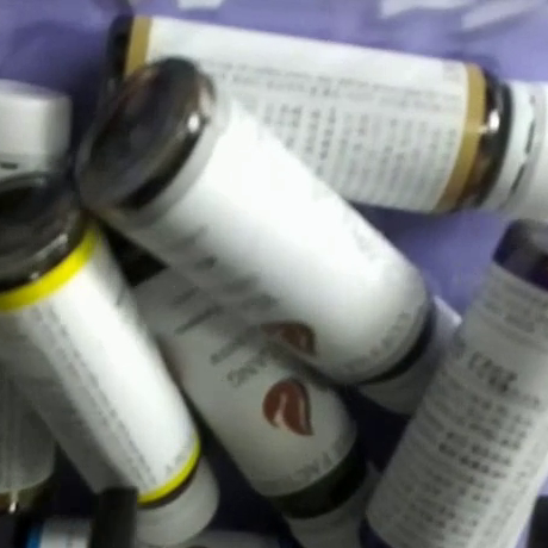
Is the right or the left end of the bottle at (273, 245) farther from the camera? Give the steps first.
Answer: Ends: left (106, 102); right (436, 383)
Axis, right to left (right, down, forward): (-0.63, -0.51, -0.59)
Result: right
